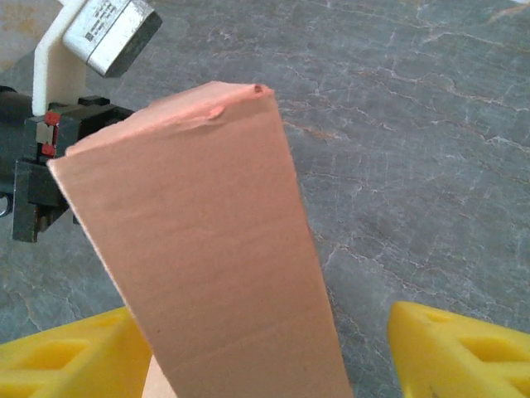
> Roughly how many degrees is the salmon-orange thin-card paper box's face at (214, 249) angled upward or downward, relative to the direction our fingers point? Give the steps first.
Normal (right, down, forward): [0.20, 0.34, -0.92]
Fingers: [0.01, -0.44, 0.90]
Result: 6° upward
